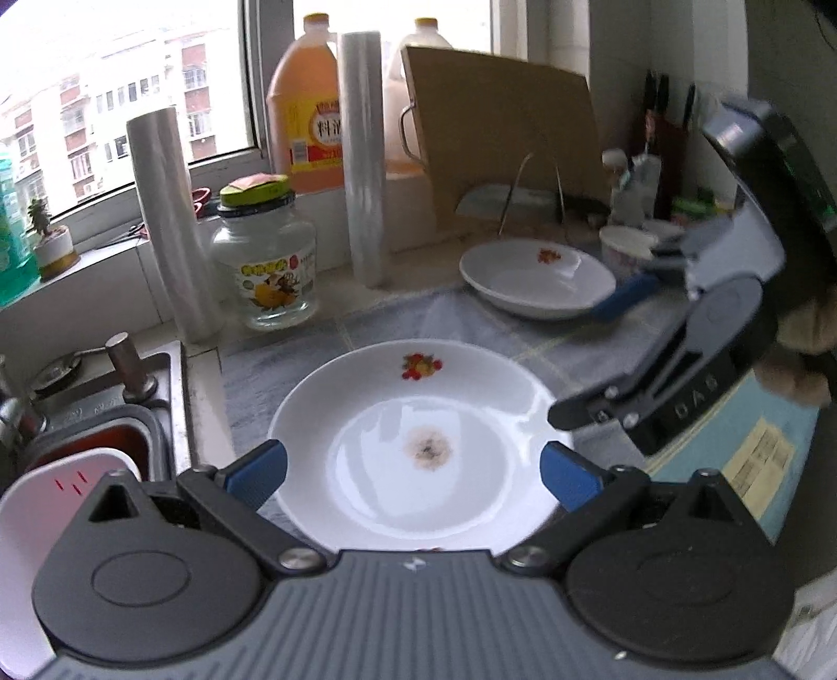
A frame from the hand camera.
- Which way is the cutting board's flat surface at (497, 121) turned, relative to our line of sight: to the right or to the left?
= Right.
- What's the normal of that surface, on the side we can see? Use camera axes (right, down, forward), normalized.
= (0.46, 0.20, -0.86)
